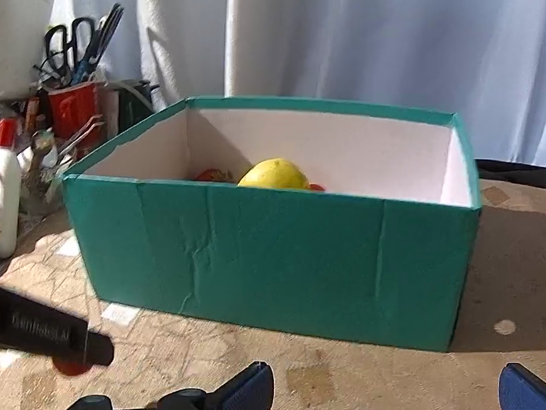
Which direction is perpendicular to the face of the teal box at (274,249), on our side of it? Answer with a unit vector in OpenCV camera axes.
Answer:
(-0.29, 0.45, -0.84)
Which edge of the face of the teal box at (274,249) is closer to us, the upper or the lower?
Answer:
The upper edge
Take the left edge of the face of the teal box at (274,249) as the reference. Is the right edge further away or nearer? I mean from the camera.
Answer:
Nearer
